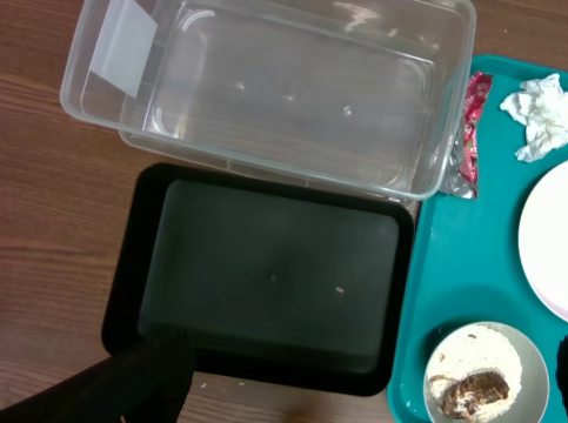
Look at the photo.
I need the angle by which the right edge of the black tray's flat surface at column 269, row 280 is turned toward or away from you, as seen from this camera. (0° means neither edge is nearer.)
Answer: toward by 12 degrees
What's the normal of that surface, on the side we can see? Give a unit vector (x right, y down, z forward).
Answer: x=-0.17, y=-0.09, z=-0.98
